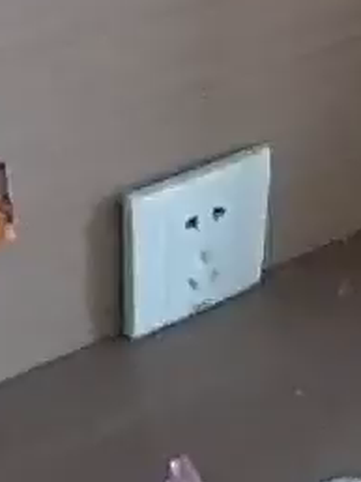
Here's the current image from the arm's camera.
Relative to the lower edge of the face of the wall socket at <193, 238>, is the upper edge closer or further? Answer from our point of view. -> Closer
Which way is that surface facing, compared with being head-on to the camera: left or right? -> Right
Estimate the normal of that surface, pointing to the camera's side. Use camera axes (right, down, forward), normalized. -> [0.59, 0.46, -0.66]
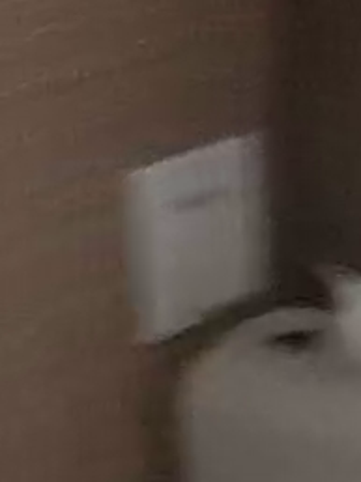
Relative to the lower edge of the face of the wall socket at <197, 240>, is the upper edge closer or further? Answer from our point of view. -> Closer
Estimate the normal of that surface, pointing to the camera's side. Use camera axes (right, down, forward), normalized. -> [0.72, 0.11, -0.68]
